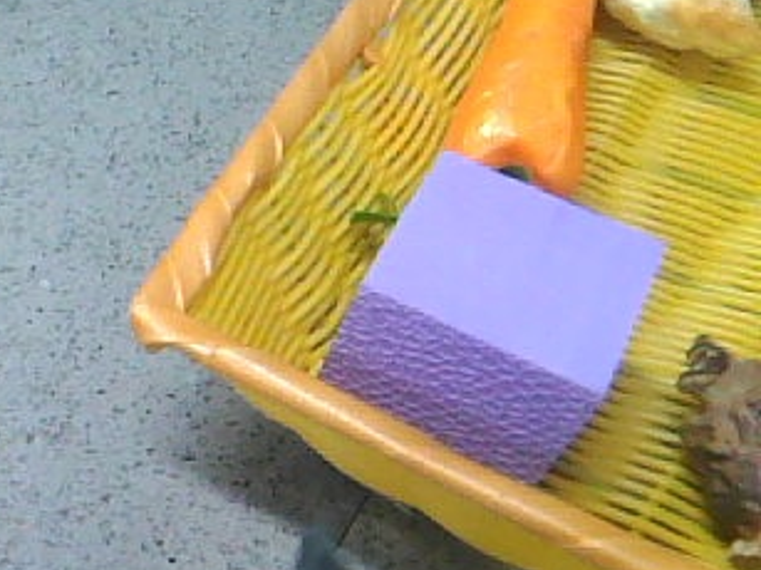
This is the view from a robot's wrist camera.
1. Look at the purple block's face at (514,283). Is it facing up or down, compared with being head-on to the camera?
up
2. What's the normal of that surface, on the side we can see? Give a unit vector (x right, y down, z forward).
(0.28, -0.64, -0.72)
